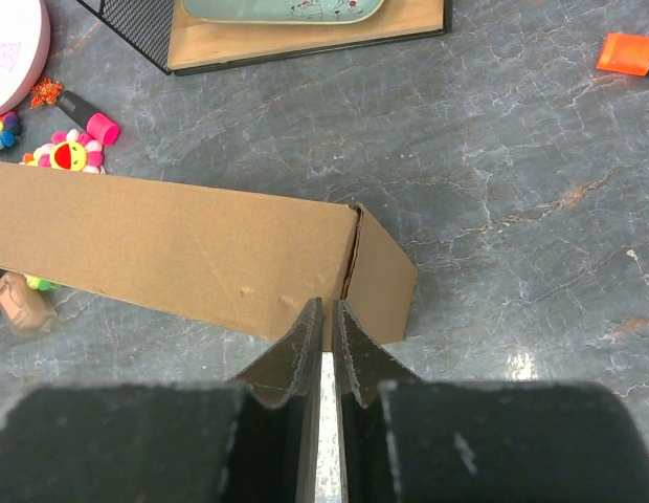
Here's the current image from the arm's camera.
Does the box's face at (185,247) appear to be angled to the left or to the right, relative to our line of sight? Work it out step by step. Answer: Normal (right, down, forward): (-0.32, -0.27, -0.91)
Result: to the left
